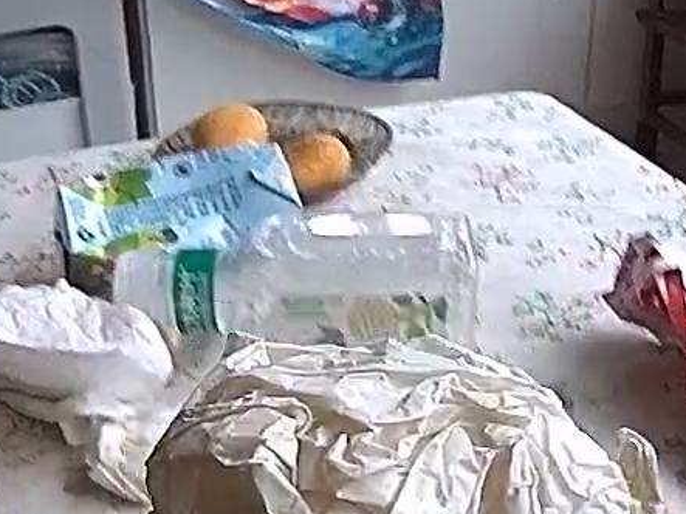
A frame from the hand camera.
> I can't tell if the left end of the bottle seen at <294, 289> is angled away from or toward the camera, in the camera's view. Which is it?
away
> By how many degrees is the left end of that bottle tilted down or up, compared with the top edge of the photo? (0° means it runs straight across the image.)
2° down
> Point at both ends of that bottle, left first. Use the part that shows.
<112, 296> and <476, 285>
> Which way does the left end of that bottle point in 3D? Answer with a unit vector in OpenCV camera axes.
[-0.99, 0.03, 0.17]
